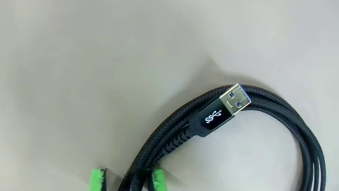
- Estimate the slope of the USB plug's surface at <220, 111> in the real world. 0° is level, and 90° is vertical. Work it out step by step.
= Normal (right, down, forward): (-0.13, 0.24, -0.96)
Up: (0.13, 0.25, -0.96)
Result: 15 degrees
